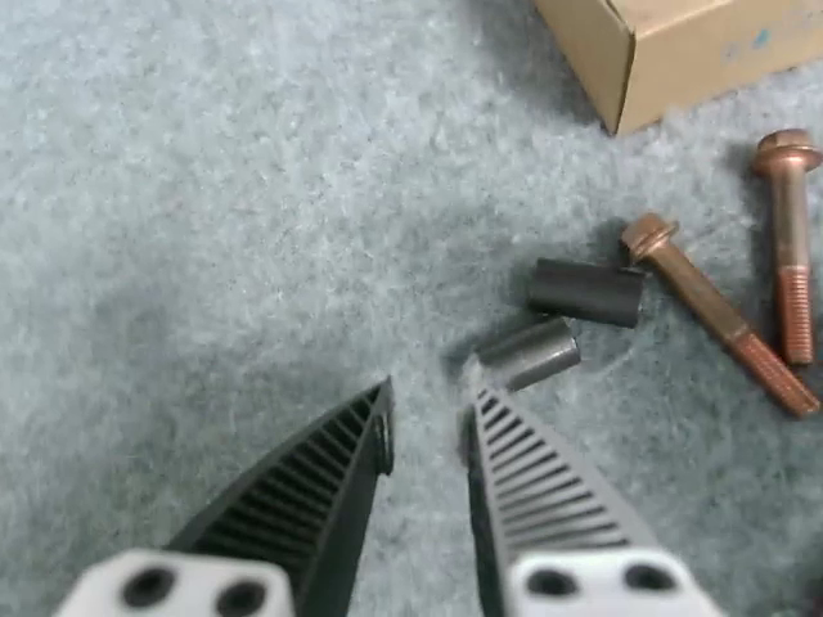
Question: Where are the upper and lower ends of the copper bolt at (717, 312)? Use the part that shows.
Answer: (635, 220) and (807, 415)

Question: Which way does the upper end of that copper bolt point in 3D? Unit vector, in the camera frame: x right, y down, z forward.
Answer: (-0.54, -0.79, 0.30)

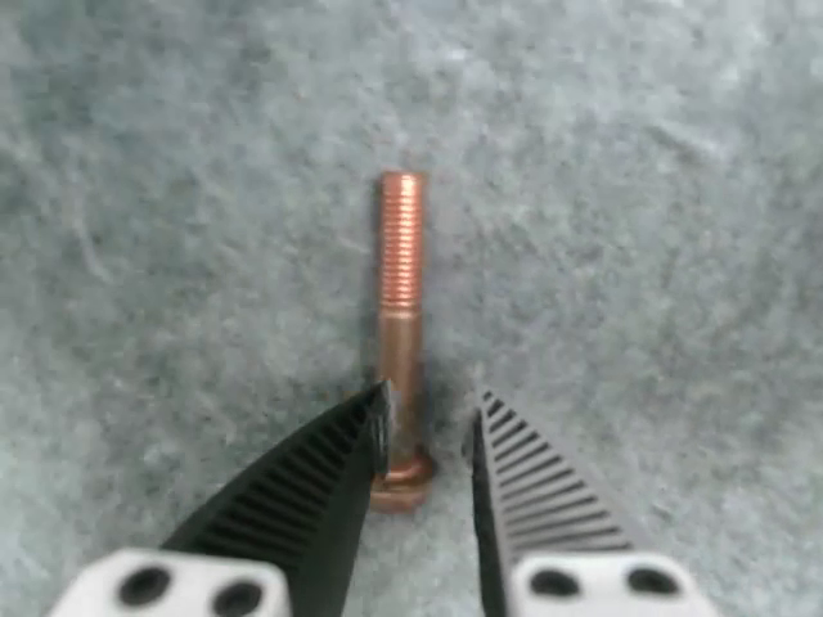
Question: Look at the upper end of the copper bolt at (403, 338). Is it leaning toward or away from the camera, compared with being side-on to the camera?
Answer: Toward the camera.

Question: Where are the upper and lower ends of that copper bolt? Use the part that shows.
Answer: (396, 171) and (410, 510)

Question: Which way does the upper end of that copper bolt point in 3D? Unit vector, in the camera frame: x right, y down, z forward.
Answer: (-0.04, -0.98, -0.21)

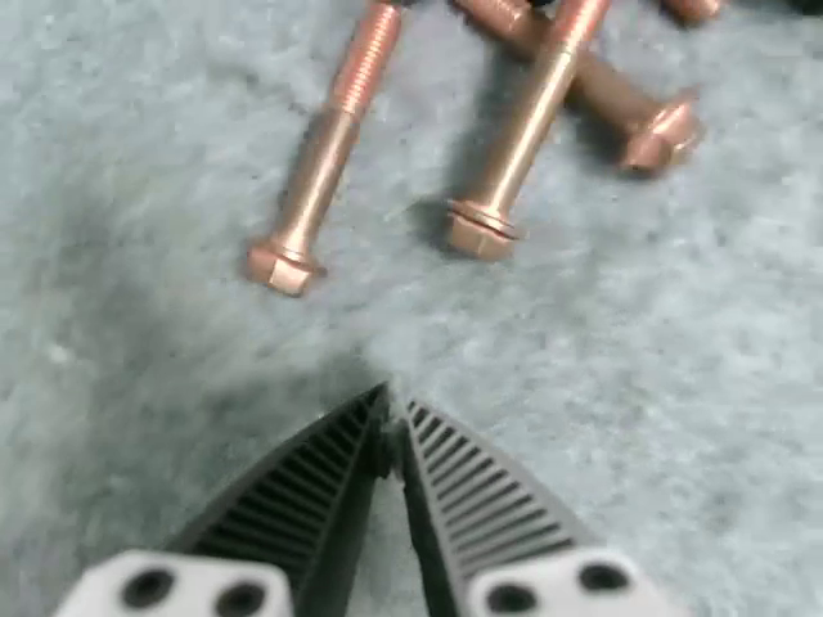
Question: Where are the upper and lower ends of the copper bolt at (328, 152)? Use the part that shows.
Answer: (388, 0) and (273, 289)

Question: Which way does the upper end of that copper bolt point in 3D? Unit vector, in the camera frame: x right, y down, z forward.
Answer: (0.37, -0.93, -0.01)

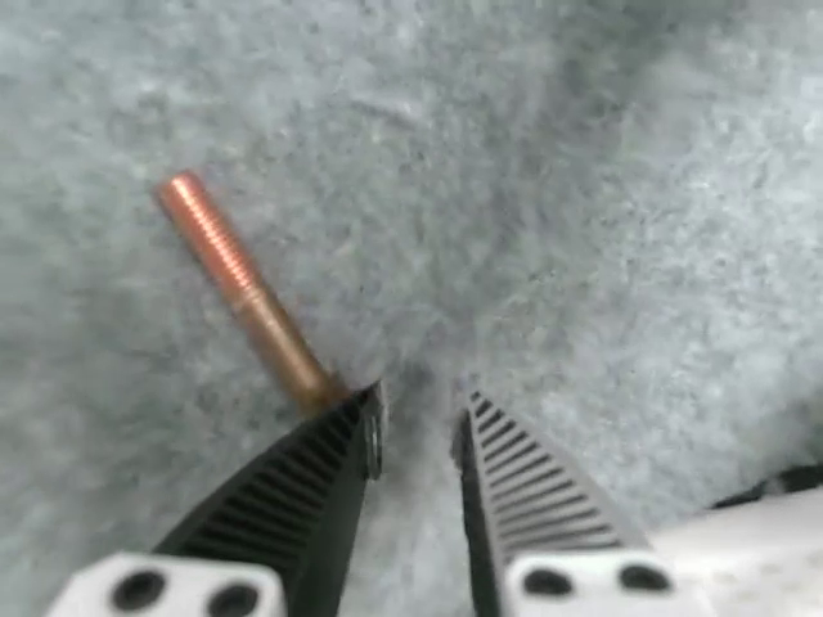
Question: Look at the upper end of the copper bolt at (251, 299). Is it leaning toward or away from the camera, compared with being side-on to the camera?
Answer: Toward the camera.

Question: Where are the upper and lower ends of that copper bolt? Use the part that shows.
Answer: (172, 176) and (324, 412)

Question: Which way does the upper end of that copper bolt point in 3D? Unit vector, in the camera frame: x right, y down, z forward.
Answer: (-0.44, -0.83, -0.34)

